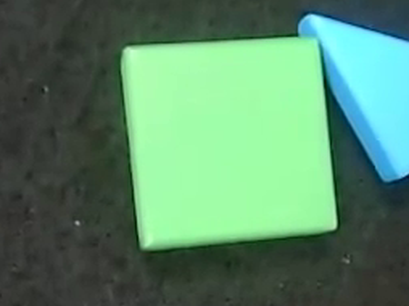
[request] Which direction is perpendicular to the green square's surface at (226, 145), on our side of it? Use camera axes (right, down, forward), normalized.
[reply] (0.15, -0.20, -0.97)
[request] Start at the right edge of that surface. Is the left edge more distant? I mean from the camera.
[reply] no
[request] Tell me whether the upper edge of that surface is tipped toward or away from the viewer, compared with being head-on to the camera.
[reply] away
